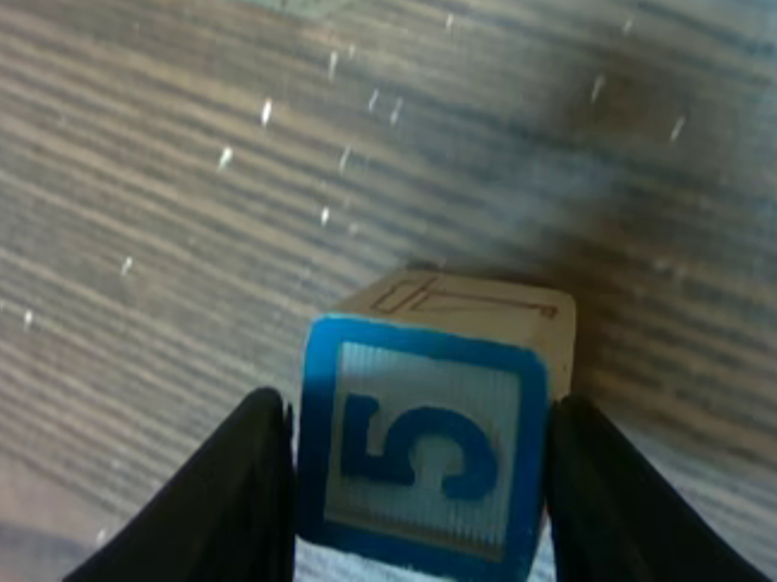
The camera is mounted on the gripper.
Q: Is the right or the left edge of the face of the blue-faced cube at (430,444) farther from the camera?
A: the left edge
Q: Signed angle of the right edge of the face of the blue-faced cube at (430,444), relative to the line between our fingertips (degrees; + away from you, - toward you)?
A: -12
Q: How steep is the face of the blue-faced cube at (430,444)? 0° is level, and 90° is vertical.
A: 7 deg
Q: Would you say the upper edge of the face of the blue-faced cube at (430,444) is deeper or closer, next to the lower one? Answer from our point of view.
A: closer
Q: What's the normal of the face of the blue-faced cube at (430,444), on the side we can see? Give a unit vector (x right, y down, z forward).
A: (-0.27, 0.10, -0.96)
